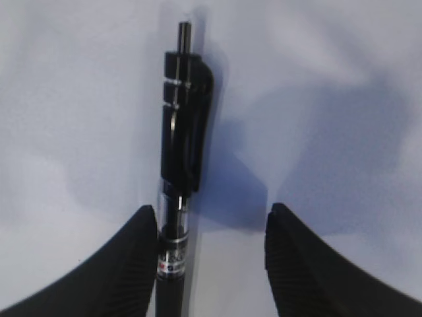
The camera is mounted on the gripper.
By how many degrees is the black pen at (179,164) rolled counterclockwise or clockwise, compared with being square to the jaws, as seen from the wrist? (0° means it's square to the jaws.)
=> Clockwise by 6°
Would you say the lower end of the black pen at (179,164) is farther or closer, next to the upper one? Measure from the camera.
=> Farther
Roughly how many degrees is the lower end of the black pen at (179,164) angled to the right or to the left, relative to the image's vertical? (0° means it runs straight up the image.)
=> To the left by 5°
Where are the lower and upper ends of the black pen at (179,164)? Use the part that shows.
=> (165,316) and (192,22)
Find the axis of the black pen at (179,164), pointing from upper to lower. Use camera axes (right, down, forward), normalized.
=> x=-0.11, y=0.92, z=0.37
